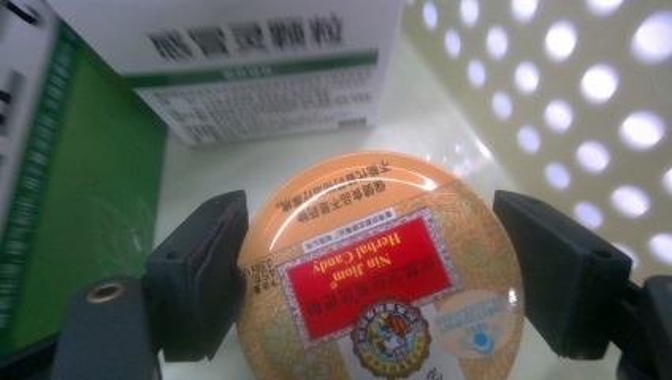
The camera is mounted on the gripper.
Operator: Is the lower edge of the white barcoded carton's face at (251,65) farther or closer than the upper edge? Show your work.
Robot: Normal (right, down, forward): [0.12, 0.95, -0.30]
Result: farther
